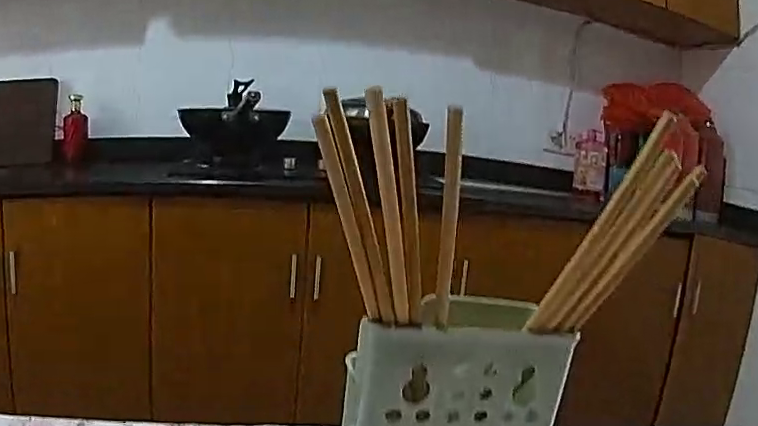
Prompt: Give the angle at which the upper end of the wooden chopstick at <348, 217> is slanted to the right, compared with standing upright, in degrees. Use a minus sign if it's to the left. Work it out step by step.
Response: Ends: upper <317, 115>; lower <375, 320>
Axis, lower to upper (right, down, forward): x=-0.21, y=-0.86, z=-0.47
Up: x=0.10, y=-0.99, z=-0.10
Result: -19

